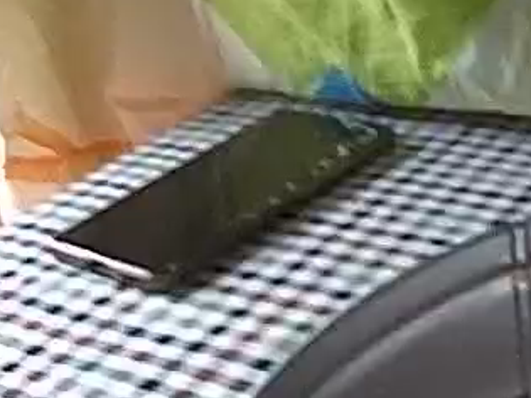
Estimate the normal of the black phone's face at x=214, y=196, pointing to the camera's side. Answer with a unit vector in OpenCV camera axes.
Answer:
(-0.13, -0.90, -0.42)
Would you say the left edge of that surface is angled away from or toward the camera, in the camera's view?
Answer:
away
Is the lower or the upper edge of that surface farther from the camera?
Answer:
upper
